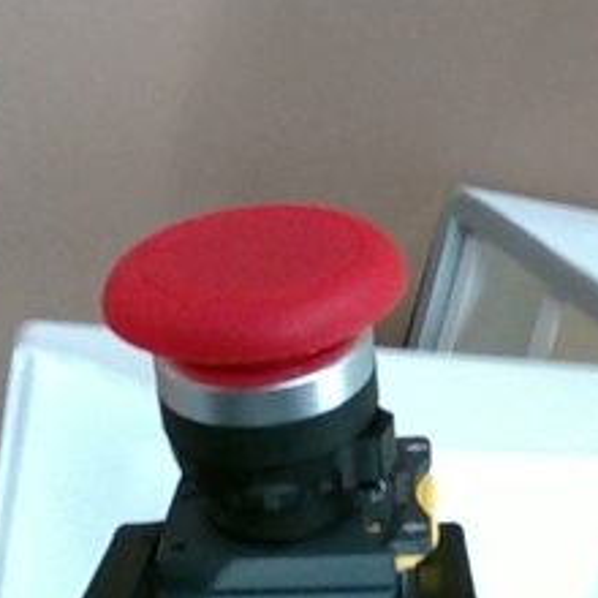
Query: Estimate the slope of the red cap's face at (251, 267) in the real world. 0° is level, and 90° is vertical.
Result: 85°.
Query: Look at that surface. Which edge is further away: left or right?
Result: The left edge.
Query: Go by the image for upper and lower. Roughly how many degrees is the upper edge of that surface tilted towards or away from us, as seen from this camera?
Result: Away from us by 61°.
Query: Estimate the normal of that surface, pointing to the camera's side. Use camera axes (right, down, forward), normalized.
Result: [-0.09, -0.85, -0.51]
